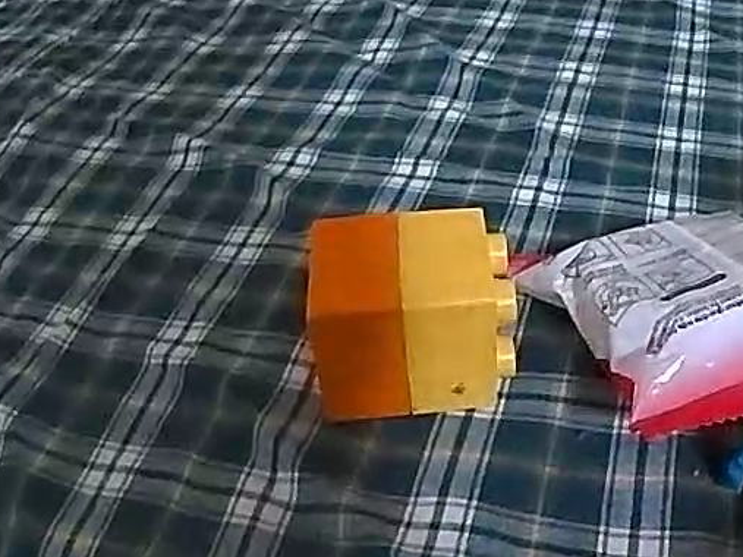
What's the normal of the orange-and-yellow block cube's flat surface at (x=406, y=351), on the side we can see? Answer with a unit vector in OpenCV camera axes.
x=0.00, y=0.58, z=-0.81

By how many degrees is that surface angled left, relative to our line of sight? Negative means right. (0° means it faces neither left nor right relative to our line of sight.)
-3

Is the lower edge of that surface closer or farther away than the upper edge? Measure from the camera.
farther away

